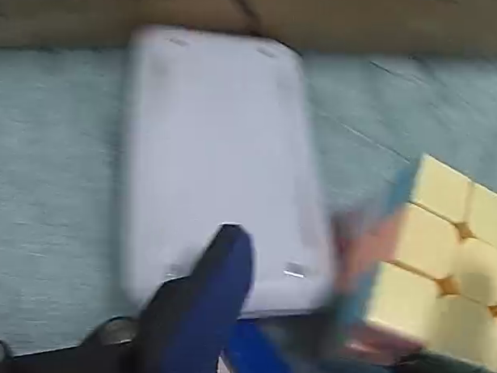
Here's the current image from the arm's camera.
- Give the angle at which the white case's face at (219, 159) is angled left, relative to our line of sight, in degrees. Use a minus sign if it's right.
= -3
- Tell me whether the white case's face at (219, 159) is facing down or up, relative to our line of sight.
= up
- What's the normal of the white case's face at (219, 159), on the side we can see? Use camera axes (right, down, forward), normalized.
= x=0.10, y=-0.35, z=-0.93
